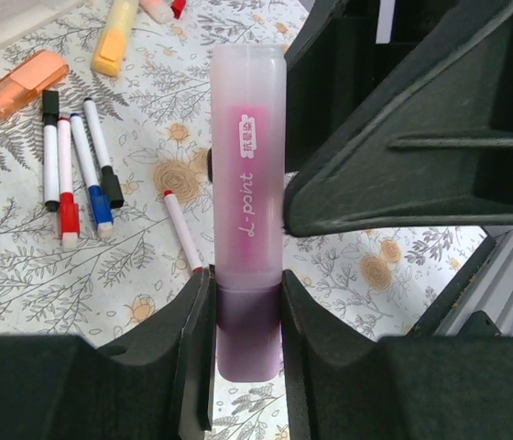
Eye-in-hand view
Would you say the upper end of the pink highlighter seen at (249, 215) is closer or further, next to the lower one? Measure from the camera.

Closer.

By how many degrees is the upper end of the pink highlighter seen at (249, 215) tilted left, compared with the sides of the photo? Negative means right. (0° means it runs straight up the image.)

1

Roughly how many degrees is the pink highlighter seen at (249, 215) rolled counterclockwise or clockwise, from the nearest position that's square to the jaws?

1° counterclockwise.

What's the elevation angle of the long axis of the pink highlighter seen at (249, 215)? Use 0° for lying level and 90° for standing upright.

39°.

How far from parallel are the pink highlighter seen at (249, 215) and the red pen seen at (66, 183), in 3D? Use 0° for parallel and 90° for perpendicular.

43°.

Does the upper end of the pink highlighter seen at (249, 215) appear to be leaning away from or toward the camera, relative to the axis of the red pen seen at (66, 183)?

Toward.

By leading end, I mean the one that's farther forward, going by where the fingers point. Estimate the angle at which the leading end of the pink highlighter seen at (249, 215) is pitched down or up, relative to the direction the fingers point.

55° up.

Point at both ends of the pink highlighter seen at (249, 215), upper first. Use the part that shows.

(246, 45) and (251, 381)

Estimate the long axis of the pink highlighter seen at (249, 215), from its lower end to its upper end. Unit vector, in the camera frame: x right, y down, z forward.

(-0.01, -0.97, -0.24)

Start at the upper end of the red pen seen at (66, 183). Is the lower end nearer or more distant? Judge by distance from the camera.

Nearer.

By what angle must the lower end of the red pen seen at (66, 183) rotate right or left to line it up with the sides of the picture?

Turn it 4° left.

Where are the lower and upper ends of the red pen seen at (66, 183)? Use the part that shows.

(70, 248) and (62, 116)

